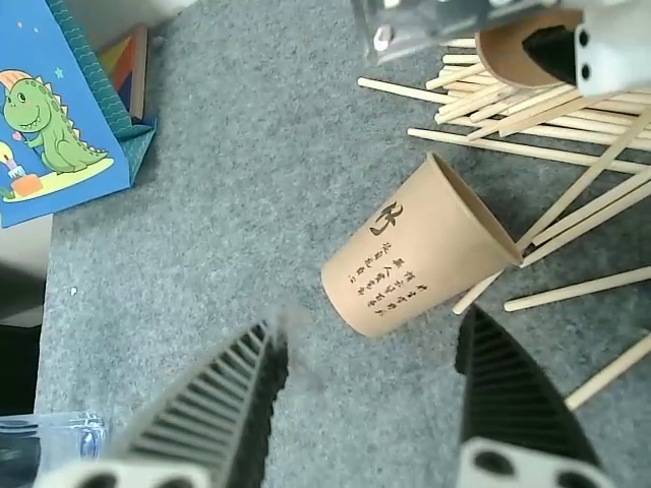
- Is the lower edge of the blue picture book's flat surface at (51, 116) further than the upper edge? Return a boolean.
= True
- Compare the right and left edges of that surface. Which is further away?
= Left
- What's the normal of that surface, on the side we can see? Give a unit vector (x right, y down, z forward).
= x=-0.20, y=0.42, z=-0.88
